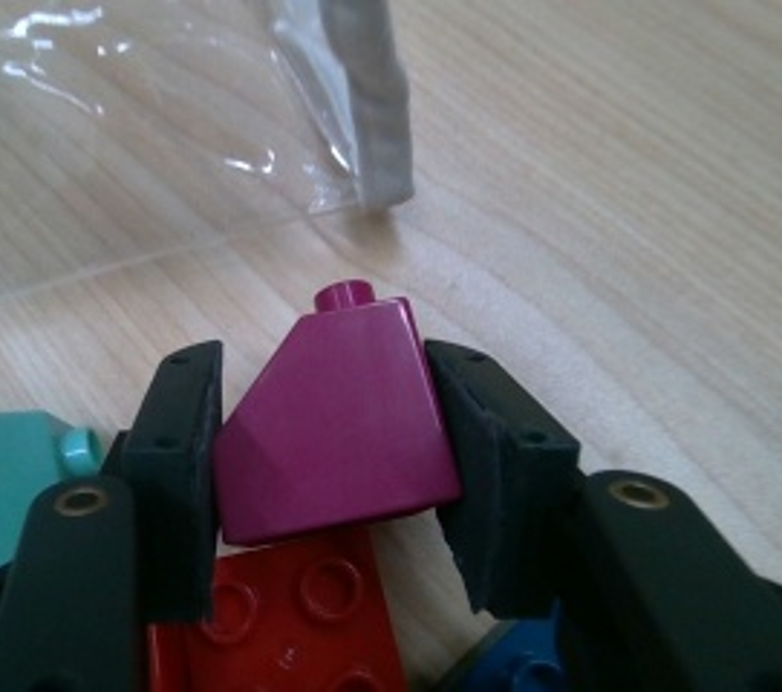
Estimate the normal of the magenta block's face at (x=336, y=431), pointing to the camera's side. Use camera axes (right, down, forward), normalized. x=0.07, y=-0.38, z=-0.92
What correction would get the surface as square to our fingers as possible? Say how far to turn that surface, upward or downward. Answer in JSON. {"turn": "down", "degrees": 41}
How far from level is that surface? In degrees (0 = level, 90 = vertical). 4°.
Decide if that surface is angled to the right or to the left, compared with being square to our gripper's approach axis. Left.
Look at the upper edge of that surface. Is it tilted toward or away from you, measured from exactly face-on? Away.
